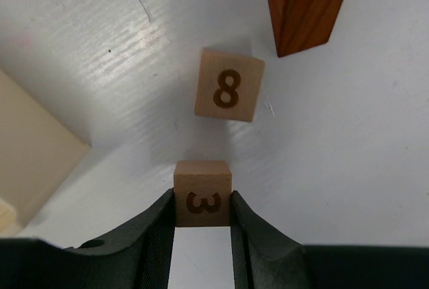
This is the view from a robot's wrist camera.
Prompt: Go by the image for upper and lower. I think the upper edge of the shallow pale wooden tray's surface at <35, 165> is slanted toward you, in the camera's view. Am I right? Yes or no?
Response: no

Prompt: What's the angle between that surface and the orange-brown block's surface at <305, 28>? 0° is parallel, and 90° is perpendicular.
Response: 75 degrees

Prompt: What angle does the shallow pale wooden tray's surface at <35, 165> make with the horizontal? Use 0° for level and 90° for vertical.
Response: 87 degrees

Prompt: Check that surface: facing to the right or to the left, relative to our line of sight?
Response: right

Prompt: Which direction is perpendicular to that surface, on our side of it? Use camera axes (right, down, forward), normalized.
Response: (0.81, -0.57, -0.10)

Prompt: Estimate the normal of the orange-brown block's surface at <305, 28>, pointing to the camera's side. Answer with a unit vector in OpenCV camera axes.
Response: (0.25, 0.88, -0.40)

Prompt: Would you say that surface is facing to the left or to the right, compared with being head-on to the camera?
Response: right

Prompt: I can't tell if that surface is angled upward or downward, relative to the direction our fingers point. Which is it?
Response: down

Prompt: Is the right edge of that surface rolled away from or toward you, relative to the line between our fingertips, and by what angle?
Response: 15 degrees away

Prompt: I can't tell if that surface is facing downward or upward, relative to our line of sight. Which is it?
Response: down

